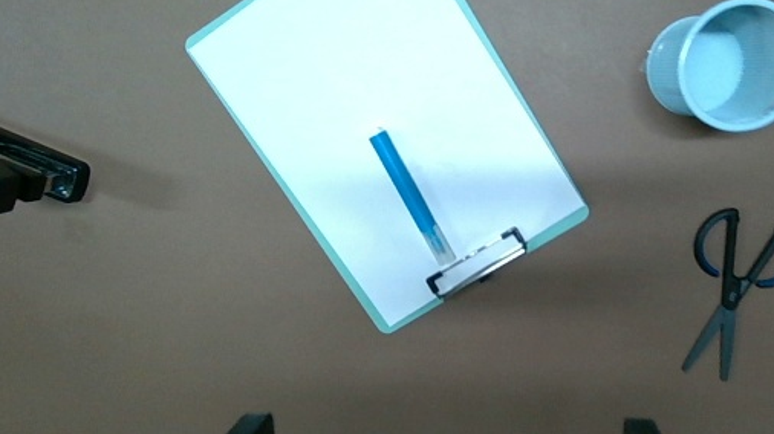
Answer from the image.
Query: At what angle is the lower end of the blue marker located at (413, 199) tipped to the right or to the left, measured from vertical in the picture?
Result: 29° to the right
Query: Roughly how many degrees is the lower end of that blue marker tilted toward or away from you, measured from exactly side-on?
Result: 10° away from me
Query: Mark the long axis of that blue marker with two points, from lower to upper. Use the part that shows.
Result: (448, 264) and (376, 133)
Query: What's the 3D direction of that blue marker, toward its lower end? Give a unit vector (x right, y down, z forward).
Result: x=0.48, y=0.86, z=0.18
